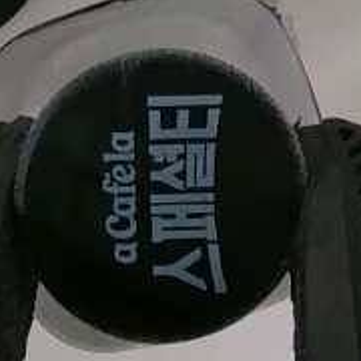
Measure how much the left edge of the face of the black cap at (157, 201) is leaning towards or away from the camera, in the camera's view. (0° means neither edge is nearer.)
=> 4° away.
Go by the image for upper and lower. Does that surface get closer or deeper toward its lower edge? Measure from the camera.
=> Deeper.
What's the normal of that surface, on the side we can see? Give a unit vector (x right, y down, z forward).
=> [-0.04, 0.21, -0.98]
